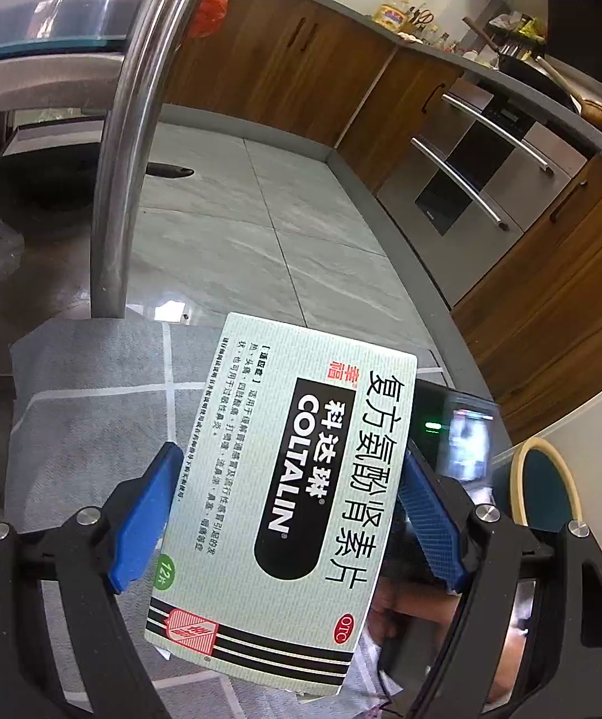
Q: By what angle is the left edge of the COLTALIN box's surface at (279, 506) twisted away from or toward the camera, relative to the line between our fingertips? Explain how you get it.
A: Normal (right, down, forward): [0.05, -0.45, -0.89]
Line between the fingertips: [1.00, 0.01, 0.05]
Result: 0°
